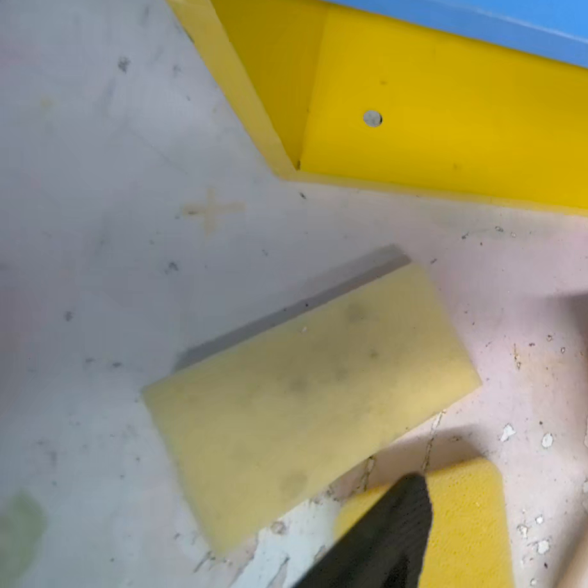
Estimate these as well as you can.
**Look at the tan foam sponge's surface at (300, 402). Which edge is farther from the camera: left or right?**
left

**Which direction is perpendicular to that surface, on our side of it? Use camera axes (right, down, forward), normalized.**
[-0.21, -0.19, -0.96]

